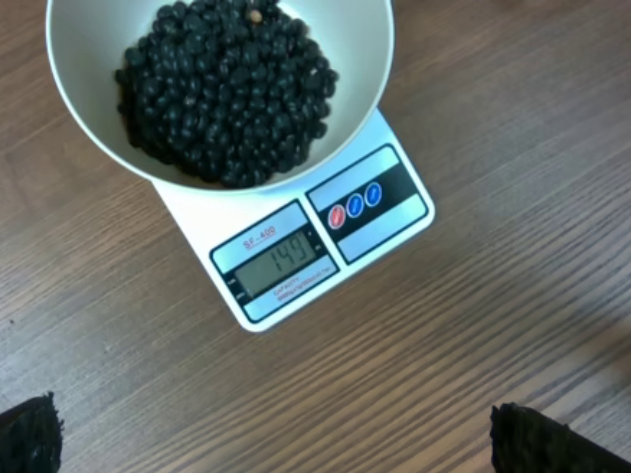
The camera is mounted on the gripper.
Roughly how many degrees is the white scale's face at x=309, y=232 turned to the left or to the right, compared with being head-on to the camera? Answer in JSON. {"direction": "right", "degrees": 9}
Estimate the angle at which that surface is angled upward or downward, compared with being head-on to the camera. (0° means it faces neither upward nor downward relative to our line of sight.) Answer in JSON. {"direction": "up", "degrees": 2}
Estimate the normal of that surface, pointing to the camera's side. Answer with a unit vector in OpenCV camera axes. x=0.18, y=-0.03, z=-0.98
